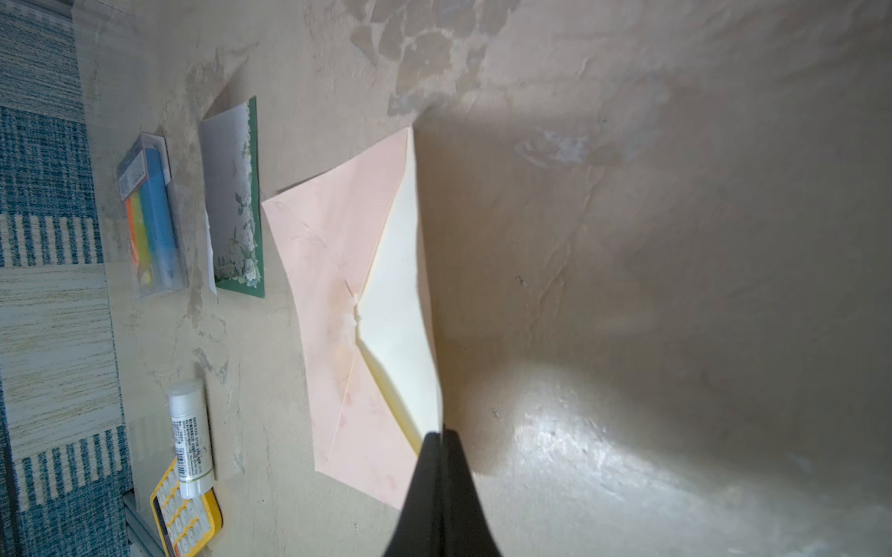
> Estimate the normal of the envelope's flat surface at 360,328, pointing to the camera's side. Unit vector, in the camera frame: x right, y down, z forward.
x=-0.53, y=0.10, z=-0.84
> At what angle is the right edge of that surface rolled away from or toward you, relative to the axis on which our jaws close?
toward by 34°
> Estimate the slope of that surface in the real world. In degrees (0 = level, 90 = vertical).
0°
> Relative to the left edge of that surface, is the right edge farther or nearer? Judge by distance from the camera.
nearer
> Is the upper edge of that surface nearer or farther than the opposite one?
nearer
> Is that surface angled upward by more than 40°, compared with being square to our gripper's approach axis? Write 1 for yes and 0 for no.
0
